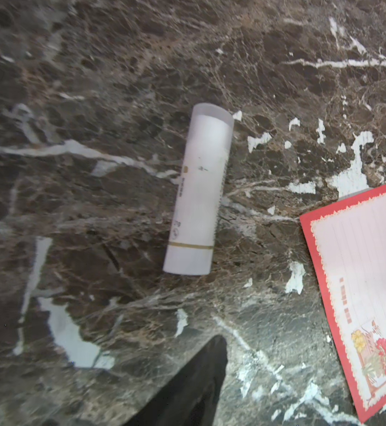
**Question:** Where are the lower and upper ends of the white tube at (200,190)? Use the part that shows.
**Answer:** (185,275) and (215,105)

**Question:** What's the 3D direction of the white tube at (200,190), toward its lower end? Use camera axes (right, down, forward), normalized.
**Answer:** (-0.16, 0.98, -0.06)

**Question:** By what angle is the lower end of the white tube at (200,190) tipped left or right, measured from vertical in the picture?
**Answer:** left by 10°

